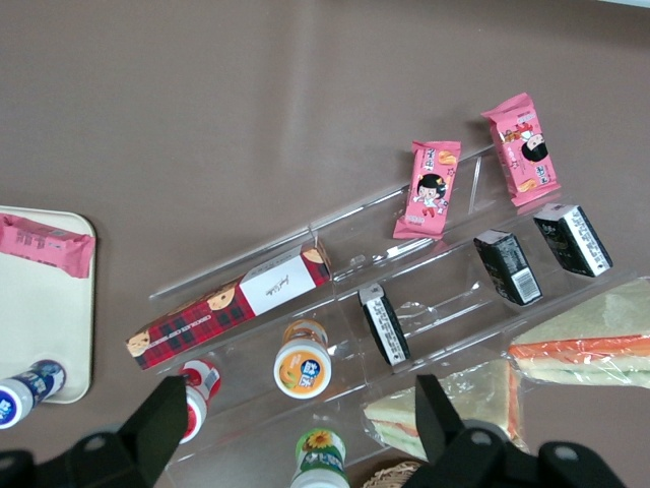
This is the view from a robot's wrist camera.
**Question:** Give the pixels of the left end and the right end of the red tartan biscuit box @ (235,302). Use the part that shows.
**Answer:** (130,355) and (327,256)

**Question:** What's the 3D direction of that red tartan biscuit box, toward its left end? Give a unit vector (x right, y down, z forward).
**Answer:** (-0.89, 0.45, 0.06)

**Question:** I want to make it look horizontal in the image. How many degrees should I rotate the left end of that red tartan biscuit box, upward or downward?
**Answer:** Turn it up by 27 deg.

